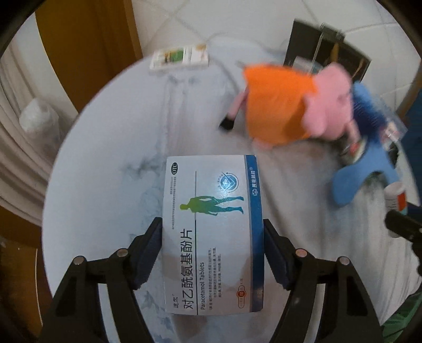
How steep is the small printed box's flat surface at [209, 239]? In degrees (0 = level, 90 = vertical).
9°
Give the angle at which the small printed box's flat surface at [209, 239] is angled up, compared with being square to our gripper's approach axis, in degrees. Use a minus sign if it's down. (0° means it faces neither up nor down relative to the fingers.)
35
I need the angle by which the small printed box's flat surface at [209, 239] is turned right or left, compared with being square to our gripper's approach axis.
left by 7°
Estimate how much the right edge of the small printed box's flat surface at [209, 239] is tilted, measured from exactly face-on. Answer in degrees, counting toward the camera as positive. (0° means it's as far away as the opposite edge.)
5
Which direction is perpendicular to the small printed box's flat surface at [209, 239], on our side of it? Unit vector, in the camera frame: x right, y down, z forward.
[-0.08, -0.37, -0.92]
